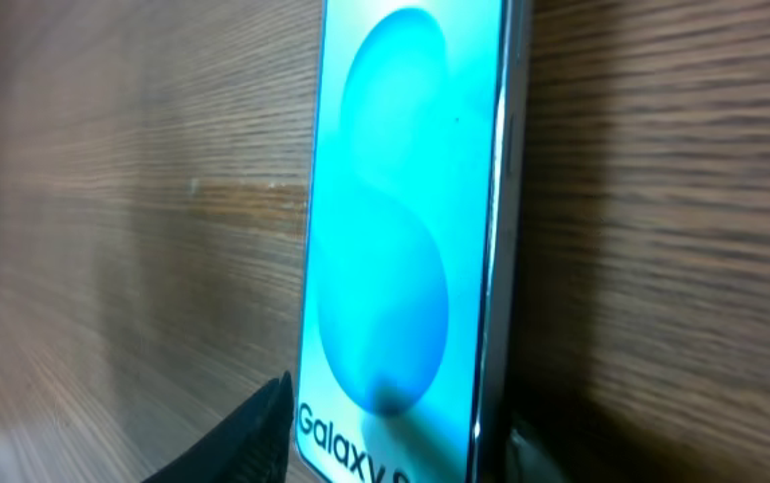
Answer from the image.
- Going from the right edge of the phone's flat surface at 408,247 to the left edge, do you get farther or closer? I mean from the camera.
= farther
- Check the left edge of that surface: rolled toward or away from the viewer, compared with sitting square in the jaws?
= away
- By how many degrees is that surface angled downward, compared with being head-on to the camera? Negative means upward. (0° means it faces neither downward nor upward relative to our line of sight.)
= -1
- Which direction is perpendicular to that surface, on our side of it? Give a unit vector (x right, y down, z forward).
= x=-0.74, y=-0.03, z=-0.68
